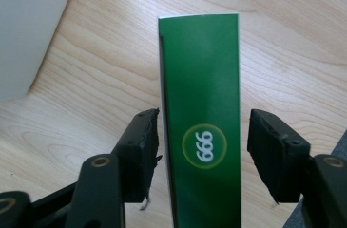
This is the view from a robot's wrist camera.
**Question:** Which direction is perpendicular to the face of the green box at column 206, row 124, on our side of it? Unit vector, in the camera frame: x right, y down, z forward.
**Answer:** [-0.10, 0.16, -0.98]

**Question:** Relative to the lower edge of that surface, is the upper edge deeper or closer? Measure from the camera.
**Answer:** Closer.

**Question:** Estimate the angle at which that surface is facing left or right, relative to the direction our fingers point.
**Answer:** Left by 2 degrees.

